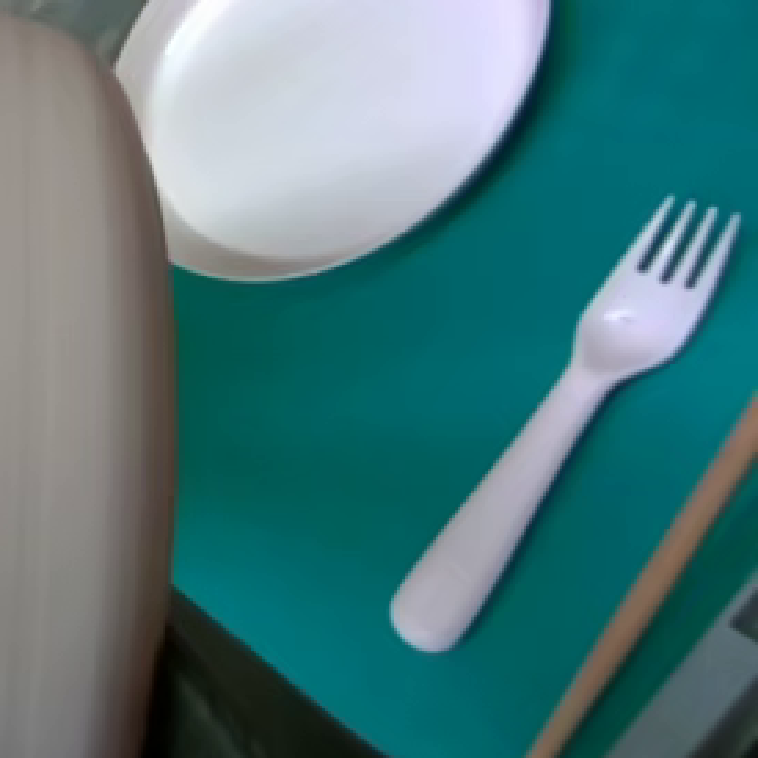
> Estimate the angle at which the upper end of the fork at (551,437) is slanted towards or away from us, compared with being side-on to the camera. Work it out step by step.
Ends: upper (712,208); lower (408,642)
Axis, lower to upper (right, down, forward): [0.50, -0.87, -0.04]
Result: Towards us by 1°
